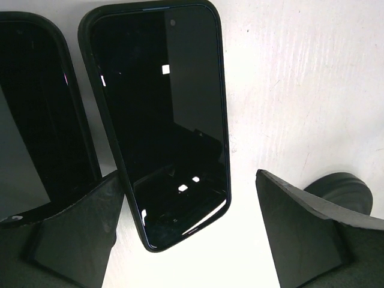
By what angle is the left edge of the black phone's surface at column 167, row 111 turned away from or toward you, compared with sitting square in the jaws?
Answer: 27° toward
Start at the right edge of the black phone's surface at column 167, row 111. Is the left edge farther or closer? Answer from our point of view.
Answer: Closer
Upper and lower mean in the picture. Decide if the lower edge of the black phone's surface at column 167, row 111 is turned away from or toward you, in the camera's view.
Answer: Away
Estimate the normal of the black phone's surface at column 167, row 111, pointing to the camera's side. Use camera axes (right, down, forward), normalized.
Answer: x=0.44, y=0.33, z=-0.83
